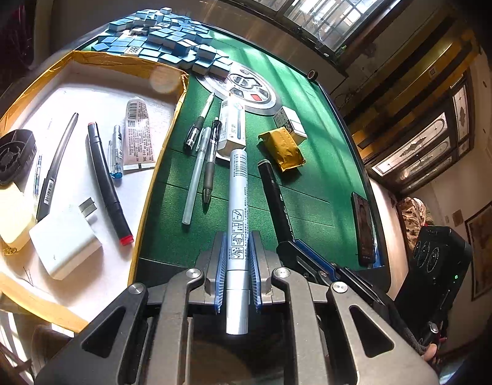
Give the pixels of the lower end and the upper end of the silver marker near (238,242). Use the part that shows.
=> (237,334) and (238,148)
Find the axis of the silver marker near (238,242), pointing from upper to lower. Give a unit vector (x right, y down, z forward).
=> [0.02, 0.82, -0.57]
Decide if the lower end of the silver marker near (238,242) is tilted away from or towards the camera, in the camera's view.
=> Towards
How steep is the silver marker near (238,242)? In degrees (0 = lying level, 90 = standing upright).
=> 4 deg
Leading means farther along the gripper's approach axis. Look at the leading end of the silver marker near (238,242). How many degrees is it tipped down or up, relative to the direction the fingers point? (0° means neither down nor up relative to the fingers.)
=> 39 deg up
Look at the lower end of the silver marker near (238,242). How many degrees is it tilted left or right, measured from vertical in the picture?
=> 0 deg
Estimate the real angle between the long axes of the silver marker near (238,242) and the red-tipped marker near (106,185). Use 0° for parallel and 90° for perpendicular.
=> 39 deg
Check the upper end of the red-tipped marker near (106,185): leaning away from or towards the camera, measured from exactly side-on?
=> Away
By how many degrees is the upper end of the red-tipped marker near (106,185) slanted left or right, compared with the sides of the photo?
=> 17 deg left
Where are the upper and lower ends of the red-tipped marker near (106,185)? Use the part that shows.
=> (91,122) and (130,245)
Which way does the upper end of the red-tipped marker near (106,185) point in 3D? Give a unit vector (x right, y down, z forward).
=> [-0.54, -0.83, 0.14]
